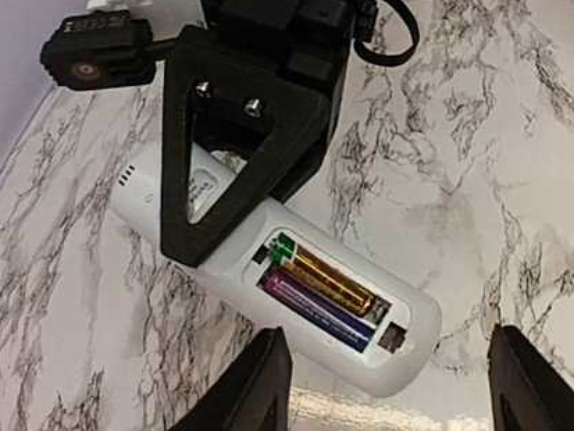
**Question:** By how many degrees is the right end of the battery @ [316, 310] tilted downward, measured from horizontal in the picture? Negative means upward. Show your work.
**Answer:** Ends: right [369, 342]; left [265, 275]
Result: 33

